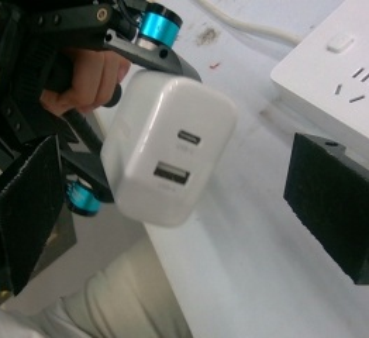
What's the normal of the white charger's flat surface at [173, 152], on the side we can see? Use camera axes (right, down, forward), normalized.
[0.22, 0.28, -0.94]
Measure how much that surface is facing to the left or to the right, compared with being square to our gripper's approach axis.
6° right.
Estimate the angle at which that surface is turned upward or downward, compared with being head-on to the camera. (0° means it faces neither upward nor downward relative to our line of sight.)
13° down.
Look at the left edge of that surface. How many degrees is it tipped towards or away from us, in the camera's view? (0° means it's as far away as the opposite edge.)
11° towards.
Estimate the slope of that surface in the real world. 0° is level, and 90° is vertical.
64°.
